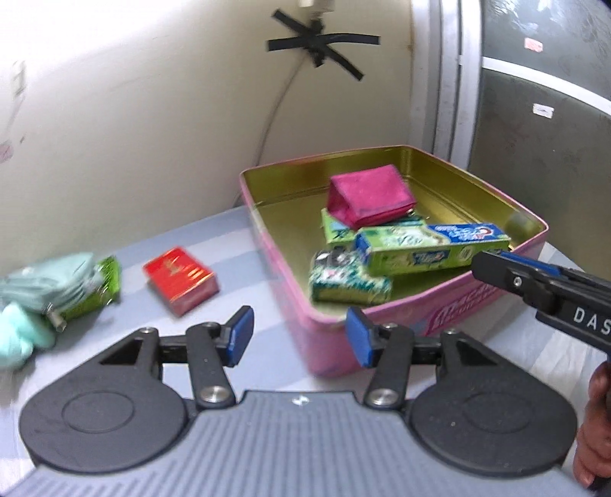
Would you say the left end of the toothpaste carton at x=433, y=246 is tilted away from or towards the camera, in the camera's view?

towards the camera

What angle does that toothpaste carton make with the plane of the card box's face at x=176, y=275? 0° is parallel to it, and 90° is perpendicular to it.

5 degrees

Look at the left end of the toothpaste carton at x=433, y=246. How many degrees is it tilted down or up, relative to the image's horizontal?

down by 8 degrees

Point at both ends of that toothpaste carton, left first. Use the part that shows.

x=356, y=256 and x=509, y=236

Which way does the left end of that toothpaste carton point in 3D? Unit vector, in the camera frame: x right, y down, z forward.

[-0.98, 0.10, -0.18]

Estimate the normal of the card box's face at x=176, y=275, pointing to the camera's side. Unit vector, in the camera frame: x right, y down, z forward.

[-0.06, -0.80, -0.59]

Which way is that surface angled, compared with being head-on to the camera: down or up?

up

